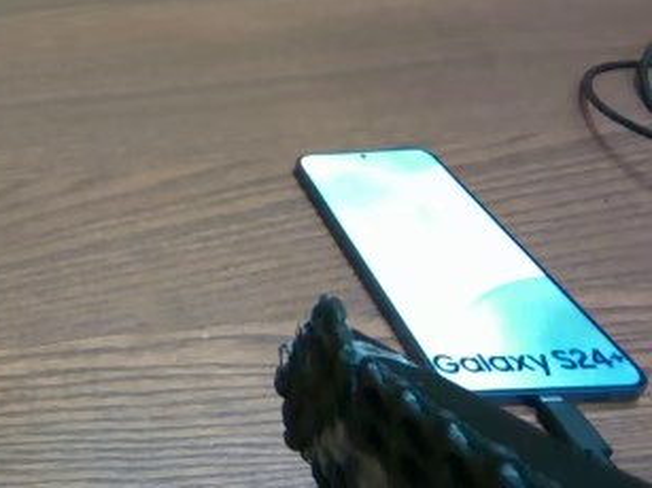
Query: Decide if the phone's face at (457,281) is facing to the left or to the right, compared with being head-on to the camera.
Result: right
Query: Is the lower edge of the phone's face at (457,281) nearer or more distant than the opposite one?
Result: nearer
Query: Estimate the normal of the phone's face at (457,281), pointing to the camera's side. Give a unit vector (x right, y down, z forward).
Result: x=0.18, y=-0.75, z=-0.64
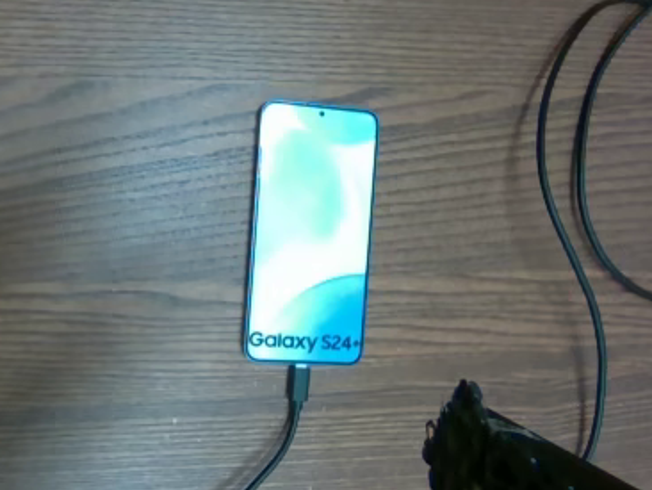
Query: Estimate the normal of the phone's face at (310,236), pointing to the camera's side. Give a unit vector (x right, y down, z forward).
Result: x=0.37, y=0.04, z=-0.93
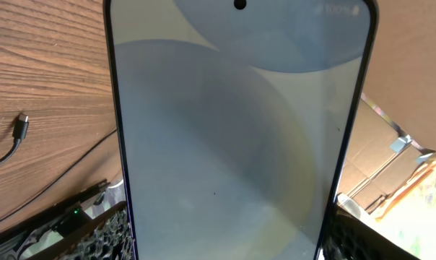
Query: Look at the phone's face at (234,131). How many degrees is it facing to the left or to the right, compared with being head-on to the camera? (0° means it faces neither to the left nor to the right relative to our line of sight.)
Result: left by 3 degrees
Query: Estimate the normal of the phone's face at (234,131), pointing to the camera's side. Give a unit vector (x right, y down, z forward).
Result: x=-0.12, y=0.33, z=-0.94
